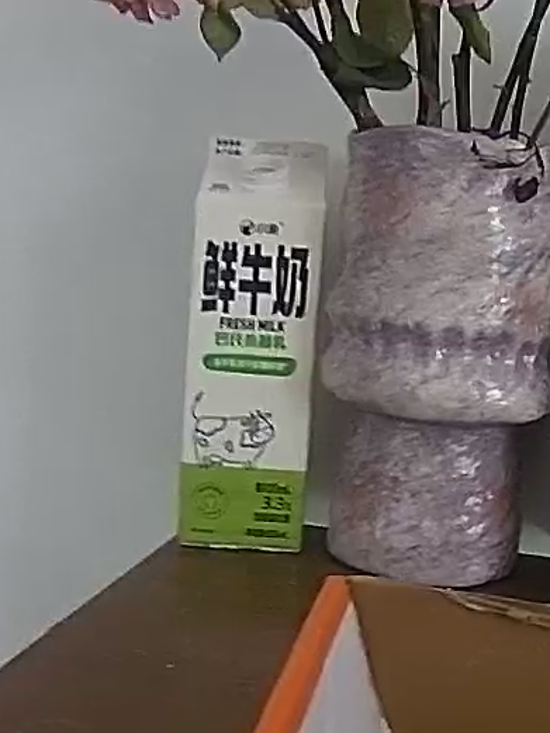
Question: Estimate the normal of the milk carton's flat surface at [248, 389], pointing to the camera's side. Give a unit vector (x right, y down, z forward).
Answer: (-0.04, 0.11, -0.99)

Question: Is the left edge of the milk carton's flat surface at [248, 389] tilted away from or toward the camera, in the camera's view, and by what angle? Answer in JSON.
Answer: {"direction": "away", "degrees": 4}

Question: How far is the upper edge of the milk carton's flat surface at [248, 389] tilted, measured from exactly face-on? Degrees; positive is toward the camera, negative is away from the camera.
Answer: 8

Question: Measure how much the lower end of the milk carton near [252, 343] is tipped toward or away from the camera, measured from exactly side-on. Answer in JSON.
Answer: {"direction": "away", "degrees": 5}

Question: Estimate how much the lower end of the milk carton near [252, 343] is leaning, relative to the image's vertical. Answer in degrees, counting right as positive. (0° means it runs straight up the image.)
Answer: -5

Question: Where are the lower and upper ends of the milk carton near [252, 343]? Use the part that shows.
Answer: [237, 547] and [271, 140]

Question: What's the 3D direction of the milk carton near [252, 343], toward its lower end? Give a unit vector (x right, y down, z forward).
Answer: (-0.08, 0.99, 0.11)

